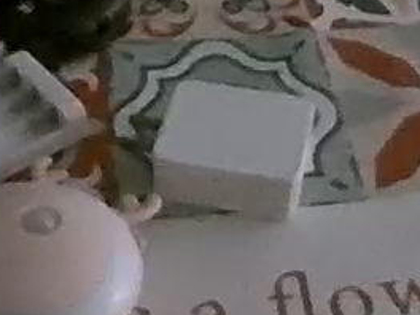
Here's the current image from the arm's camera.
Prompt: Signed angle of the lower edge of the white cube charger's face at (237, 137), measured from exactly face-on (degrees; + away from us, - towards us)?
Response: -43

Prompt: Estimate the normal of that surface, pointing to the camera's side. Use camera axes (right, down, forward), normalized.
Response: [0.04, -0.66, -0.75]

